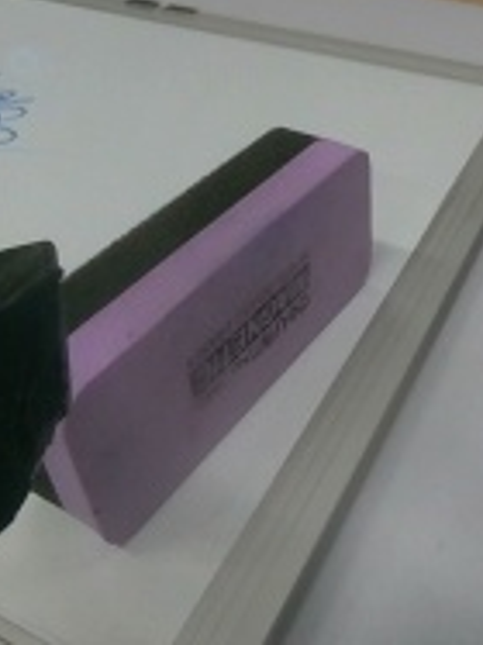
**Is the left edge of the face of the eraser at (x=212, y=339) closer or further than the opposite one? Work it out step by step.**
Normal (right, down, forward): (0.78, 0.36, -0.51)
Result: closer

